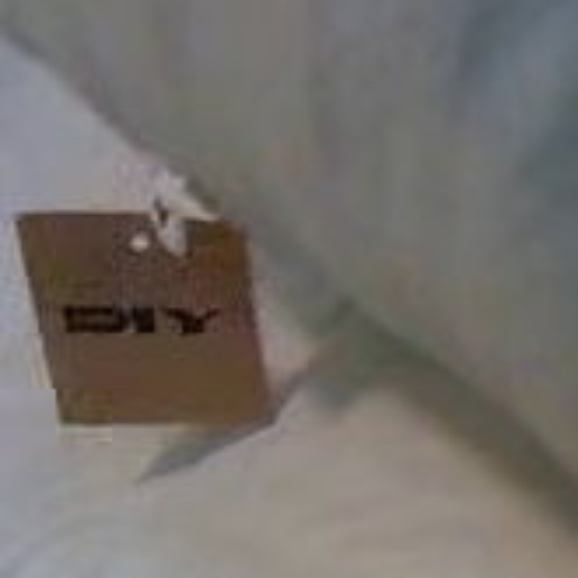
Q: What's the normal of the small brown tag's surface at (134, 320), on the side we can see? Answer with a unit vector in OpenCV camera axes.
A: x=-0.33, y=0.01, z=-0.94
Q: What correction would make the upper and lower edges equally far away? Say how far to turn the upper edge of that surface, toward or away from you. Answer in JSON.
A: {"turn": "away", "degrees": 2}
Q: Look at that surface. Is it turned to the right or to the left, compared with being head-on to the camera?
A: left
